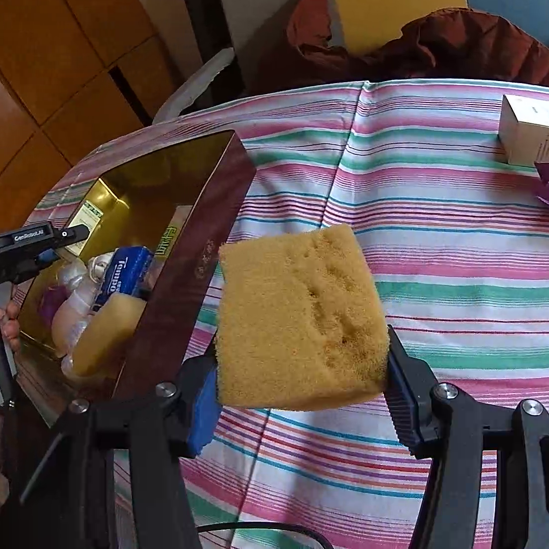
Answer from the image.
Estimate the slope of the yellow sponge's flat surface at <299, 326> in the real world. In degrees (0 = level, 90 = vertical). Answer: 14 degrees
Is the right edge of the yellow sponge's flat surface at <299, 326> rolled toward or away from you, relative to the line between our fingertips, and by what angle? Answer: toward by 3 degrees
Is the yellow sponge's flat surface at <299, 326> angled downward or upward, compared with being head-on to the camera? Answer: up
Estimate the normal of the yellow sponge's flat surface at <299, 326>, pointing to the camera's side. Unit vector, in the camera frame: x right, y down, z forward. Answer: [-0.12, -0.55, -0.83]
